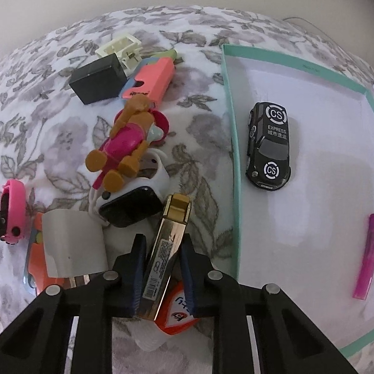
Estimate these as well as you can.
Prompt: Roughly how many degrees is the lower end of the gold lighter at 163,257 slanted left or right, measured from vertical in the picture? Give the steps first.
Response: Ends: lower 144,318; upper 181,194
Result: Left by 16°.

